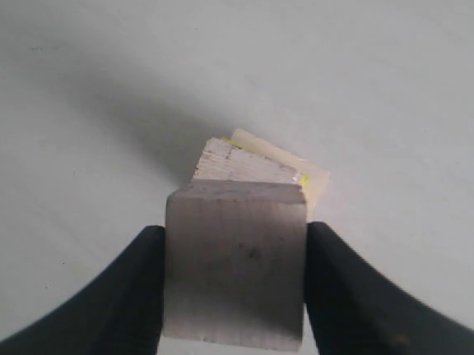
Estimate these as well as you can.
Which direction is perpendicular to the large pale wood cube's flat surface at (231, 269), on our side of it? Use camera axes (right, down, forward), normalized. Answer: [-0.08, 0.09, -0.99]
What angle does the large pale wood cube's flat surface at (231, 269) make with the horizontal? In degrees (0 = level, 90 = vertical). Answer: 9°
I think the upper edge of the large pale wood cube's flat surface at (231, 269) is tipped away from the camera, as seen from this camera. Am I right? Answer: No
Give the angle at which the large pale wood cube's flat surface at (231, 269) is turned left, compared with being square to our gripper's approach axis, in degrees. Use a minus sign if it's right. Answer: 7
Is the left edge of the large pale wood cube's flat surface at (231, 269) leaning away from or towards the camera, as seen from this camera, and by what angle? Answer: 6° away
